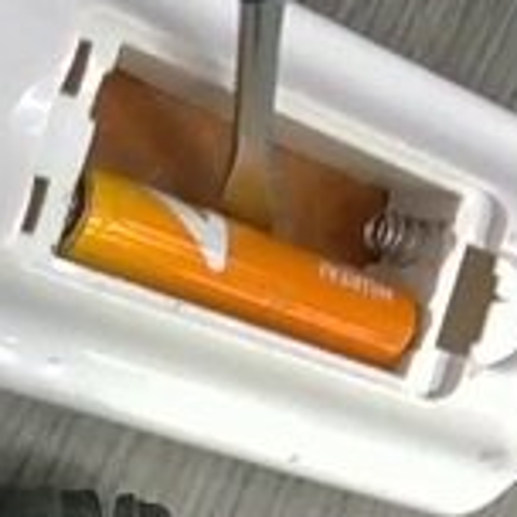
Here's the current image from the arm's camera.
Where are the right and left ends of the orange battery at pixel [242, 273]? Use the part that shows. [416, 335] and [71, 212]
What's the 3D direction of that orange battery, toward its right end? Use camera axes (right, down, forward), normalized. [0.78, 0.29, 0.55]
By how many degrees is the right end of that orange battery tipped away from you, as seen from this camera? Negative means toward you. 34
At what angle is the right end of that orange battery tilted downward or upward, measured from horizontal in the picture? 20° down
